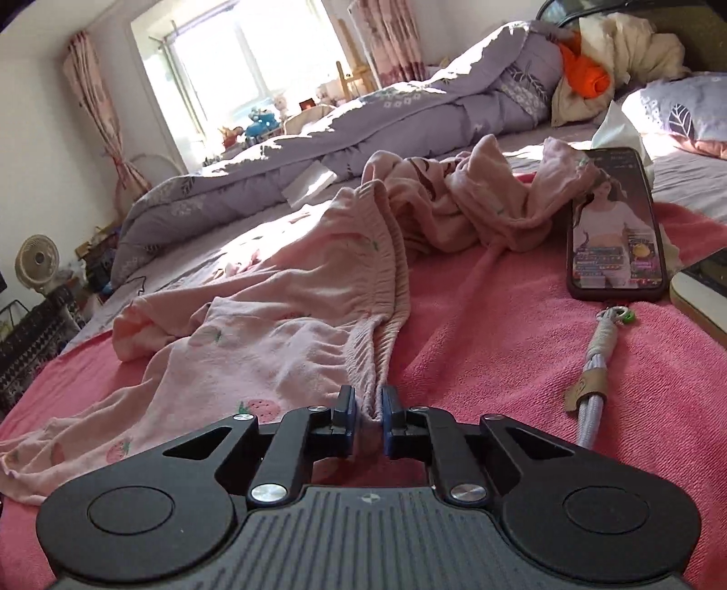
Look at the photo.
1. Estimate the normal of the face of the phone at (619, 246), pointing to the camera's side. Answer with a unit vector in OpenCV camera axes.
[-0.60, -0.49, -0.64]
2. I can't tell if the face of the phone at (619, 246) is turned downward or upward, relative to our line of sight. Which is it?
upward
